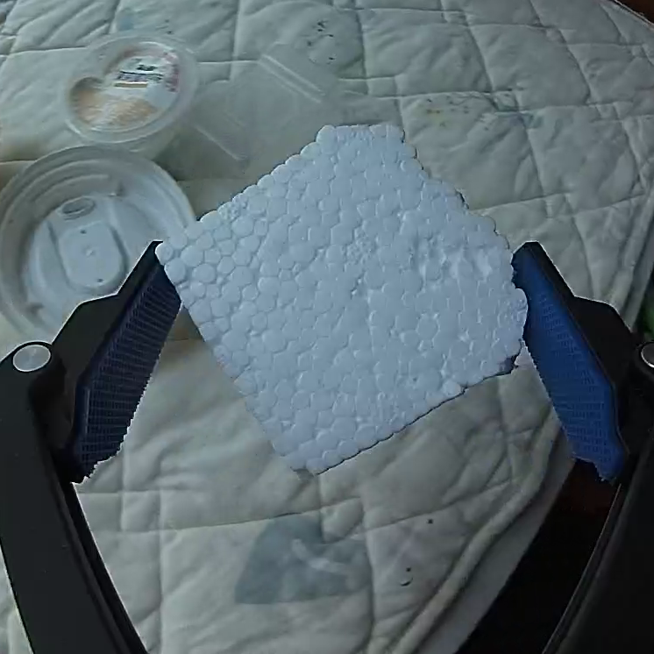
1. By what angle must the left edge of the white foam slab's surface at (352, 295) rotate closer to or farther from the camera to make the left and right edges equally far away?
Turn it 4° farther from the camera
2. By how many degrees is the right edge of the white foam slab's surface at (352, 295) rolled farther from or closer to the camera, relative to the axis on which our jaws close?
2° farther from the camera
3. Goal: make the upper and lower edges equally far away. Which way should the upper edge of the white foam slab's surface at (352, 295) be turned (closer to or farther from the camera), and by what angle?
Turn it 14° closer to the camera
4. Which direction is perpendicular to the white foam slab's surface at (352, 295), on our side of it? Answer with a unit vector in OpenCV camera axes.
(0.02, -0.18, -0.98)
